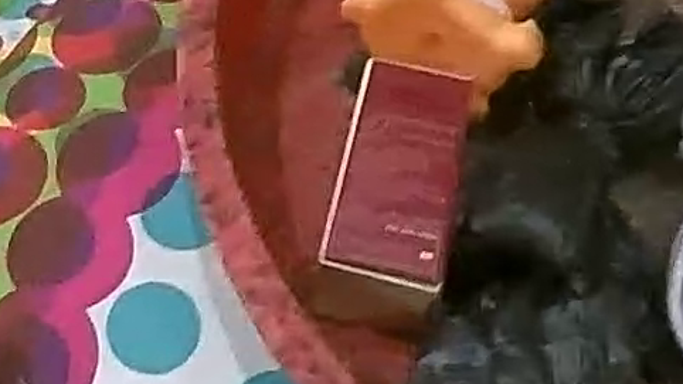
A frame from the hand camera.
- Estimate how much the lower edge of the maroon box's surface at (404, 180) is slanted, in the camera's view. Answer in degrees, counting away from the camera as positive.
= -33
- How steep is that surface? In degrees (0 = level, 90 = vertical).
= 1°
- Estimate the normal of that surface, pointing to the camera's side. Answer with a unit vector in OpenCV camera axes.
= x=0.05, y=-0.52, z=-0.85
